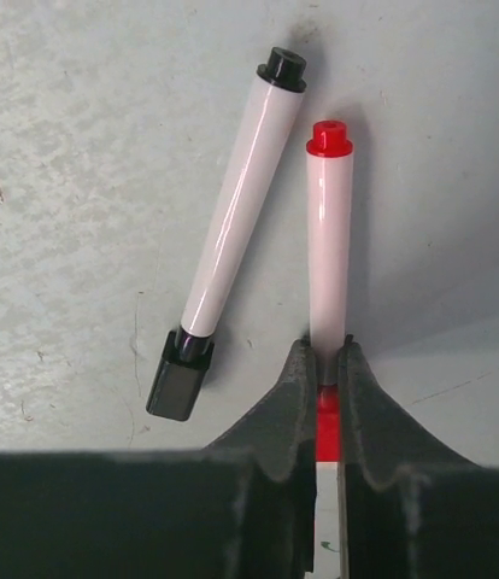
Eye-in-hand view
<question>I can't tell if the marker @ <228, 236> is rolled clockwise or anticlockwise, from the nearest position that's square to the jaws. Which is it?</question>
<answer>Clockwise.</answer>
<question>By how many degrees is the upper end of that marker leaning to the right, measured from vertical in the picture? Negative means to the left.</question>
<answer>19</answer>
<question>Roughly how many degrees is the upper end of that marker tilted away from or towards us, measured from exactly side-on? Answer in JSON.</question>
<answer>{"direction": "towards", "degrees": 37}</answer>
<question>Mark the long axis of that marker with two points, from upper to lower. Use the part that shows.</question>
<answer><290, 51> and <167, 418></answer>
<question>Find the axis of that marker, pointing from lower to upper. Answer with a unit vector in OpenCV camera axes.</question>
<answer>x=0.29, y=-0.75, z=-0.59</answer>
